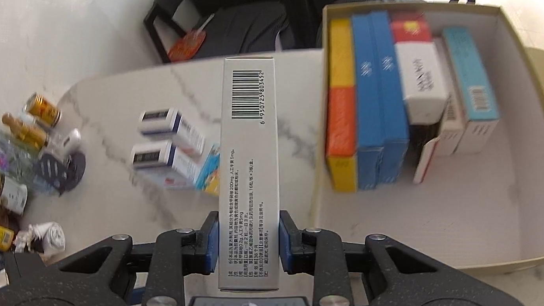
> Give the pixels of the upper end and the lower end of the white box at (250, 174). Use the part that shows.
(250, 57) and (249, 291)
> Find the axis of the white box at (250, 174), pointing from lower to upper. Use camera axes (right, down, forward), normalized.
[-0.02, -0.96, 0.28]
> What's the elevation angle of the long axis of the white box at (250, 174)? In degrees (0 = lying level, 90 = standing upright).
11°
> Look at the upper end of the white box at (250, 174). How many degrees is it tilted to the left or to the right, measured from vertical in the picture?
0°
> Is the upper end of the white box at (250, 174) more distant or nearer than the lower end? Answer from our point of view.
More distant
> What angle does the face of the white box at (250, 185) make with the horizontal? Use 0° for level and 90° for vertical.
23°
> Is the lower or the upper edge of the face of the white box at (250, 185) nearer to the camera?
Lower
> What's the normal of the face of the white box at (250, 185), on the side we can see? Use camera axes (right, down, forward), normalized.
[0.07, -0.27, -0.96]
